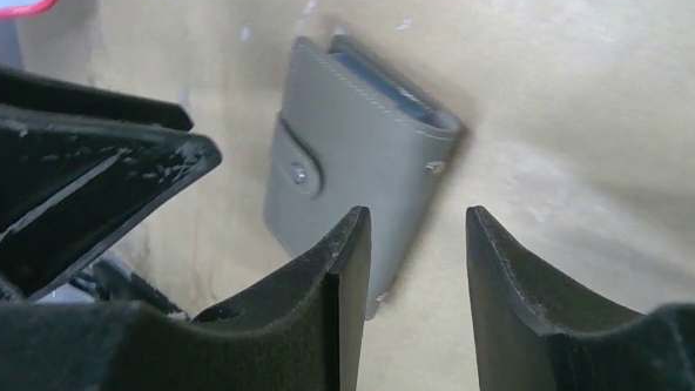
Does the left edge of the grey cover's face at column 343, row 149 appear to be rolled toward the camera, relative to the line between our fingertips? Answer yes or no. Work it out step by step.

Normal (right, down, forward): (-0.74, 0.26, -0.62)
Line between the fingertips: (0.99, 0.00, -0.15)
Result: No

